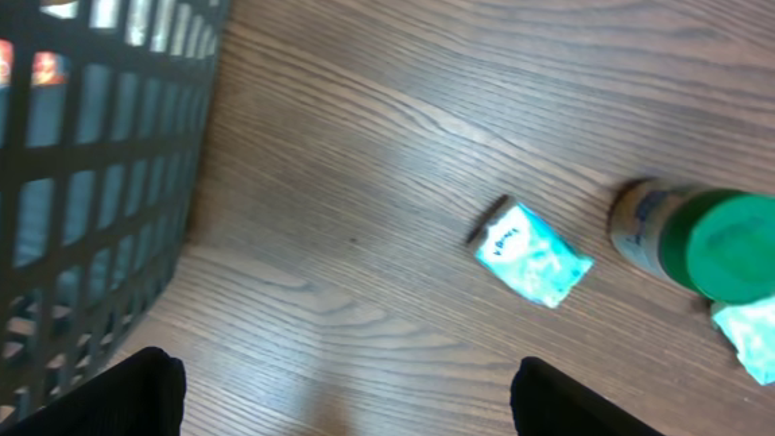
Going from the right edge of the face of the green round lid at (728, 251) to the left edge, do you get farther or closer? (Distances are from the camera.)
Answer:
Closer
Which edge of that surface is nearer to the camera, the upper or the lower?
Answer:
The upper edge
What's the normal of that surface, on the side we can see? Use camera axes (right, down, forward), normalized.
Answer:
[0.07, 0.17, -0.98]
